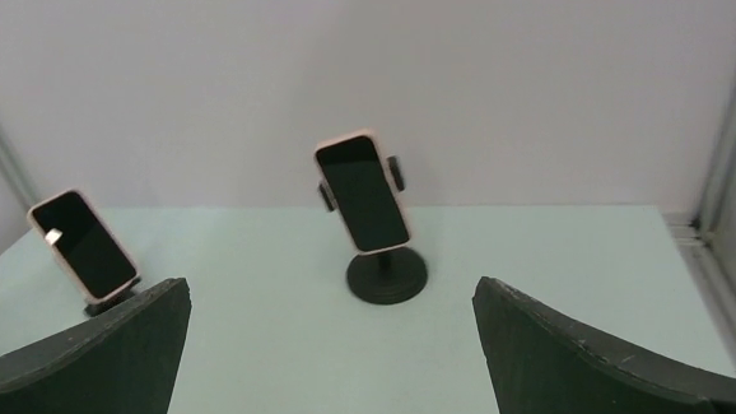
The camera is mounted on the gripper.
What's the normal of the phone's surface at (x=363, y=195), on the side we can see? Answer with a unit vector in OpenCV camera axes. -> [-0.08, 0.52, -0.85]
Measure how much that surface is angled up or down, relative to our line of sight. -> 30° down
